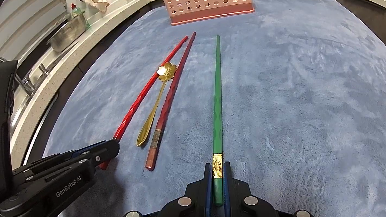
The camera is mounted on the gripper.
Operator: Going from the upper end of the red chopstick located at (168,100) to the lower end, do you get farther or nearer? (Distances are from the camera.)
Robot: Nearer
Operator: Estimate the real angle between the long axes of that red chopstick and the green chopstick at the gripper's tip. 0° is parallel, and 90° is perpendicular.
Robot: 5 degrees
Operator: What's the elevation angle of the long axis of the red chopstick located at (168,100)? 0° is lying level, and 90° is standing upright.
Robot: 1 degree
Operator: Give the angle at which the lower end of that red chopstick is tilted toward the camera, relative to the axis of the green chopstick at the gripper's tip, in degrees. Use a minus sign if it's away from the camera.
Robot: -3
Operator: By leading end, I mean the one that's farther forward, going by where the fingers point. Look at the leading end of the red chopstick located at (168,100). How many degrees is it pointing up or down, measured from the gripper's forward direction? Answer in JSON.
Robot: {"direction": "up", "degrees": 43}
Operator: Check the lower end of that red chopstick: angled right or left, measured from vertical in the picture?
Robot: Left
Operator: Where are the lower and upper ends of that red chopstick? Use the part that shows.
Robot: (149,170) and (195,32)
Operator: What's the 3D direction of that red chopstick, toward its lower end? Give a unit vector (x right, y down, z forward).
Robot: x=-0.16, y=0.78, z=-0.60
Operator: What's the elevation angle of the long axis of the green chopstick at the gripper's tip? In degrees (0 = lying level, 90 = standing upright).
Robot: 1 degree
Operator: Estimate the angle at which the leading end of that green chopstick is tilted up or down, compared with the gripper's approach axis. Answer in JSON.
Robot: {"direction": "up", "degrees": 41}
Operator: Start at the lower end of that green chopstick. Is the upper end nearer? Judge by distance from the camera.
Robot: No
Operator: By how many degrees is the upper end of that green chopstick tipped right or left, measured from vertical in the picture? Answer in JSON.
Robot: {"direction": "none", "degrees": 0}
